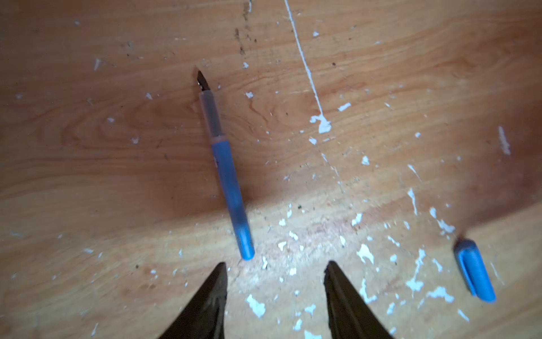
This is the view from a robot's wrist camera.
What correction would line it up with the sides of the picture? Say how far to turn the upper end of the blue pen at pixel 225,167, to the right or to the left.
turn it 15 deg right
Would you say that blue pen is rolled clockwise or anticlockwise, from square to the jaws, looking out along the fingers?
anticlockwise
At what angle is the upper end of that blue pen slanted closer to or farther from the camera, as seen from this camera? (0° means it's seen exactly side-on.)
7 deg closer
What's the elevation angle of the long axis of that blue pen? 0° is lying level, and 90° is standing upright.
0 deg
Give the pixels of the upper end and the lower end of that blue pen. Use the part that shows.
199,70 and 250,259
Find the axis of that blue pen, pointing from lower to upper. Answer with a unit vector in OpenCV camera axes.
x=-0.24, y=-0.96, z=-0.17
